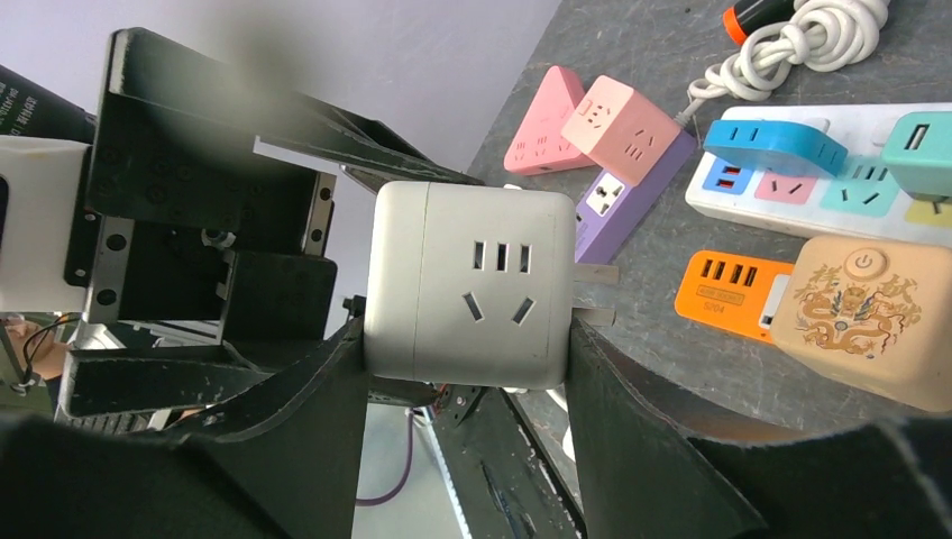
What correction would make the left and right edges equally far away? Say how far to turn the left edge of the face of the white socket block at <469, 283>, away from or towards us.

Turn it 1 degree towards us.

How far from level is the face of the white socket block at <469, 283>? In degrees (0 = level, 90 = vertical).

58 degrees.

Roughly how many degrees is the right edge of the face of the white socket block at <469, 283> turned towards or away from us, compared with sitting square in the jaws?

0 degrees.

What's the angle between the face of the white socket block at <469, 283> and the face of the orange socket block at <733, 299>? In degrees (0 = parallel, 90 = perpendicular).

58 degrees.

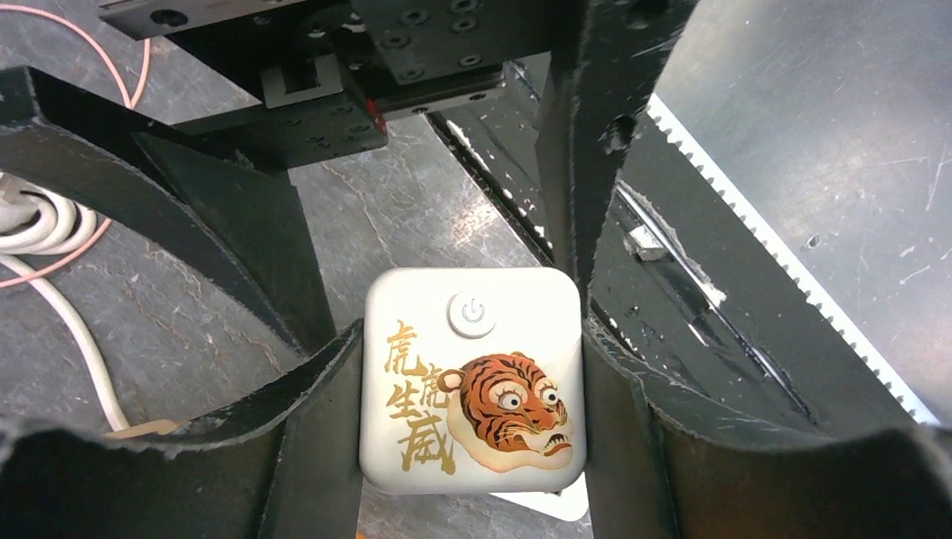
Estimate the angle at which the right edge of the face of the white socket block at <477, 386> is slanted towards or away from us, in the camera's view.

1 degree away from us.

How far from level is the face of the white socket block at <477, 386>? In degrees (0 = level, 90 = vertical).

4 degrees.

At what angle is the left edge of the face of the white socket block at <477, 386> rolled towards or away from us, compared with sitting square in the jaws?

2 degrees towards us.

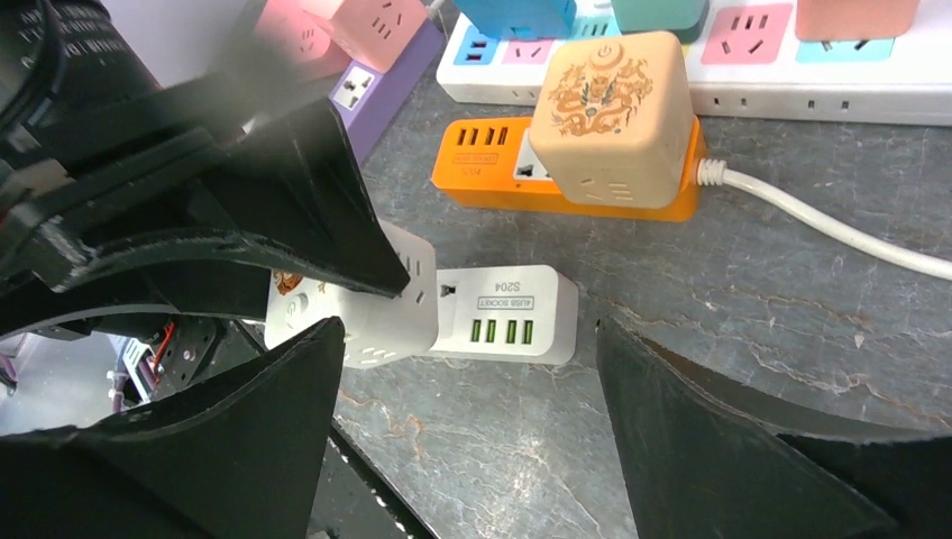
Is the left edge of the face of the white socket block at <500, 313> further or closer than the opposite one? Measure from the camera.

Further.

